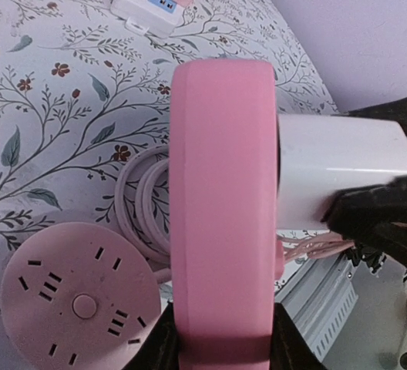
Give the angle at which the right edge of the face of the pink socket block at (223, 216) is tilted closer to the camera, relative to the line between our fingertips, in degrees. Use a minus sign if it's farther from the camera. 3
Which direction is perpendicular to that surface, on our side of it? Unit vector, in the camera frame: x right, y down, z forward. [-0.14, 0.01, -0.99]
